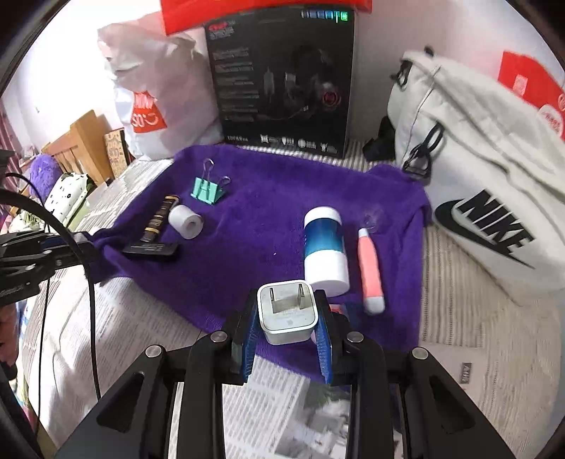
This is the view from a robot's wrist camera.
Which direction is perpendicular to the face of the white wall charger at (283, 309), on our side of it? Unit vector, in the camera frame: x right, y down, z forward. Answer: x=-0.05, y=-0.69, z=-0.72
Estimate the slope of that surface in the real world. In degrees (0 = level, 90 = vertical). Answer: 5°.
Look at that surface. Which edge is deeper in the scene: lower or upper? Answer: The upper edge.
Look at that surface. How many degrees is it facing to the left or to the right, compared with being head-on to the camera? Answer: To the left by 3°.
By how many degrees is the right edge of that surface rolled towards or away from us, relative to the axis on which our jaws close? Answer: Towards us by 2°.
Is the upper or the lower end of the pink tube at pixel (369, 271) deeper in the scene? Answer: The upper end.
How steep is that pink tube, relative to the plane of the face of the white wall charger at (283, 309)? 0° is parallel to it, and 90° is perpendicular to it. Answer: 4°.
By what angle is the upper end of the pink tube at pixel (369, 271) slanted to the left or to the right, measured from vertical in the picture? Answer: To the left by 8°.
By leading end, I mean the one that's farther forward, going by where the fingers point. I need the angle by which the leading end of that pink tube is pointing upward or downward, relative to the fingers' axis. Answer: Upward by 38°.
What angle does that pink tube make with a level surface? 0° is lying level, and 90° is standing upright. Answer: 1°.
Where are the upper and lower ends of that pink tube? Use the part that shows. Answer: (362, 228) and (375, 314)
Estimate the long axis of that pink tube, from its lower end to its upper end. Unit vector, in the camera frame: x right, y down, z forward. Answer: x=0.07, y=-0.77, z=0.63
